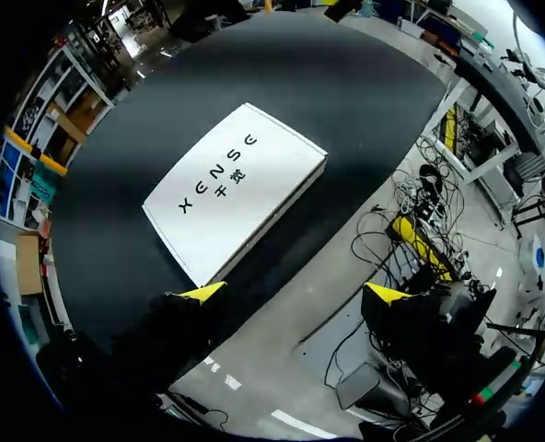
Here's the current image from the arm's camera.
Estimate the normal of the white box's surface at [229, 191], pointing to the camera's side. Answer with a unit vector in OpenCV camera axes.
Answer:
(-0.13, -0.21, -0.97)
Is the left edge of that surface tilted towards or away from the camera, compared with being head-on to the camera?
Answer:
away
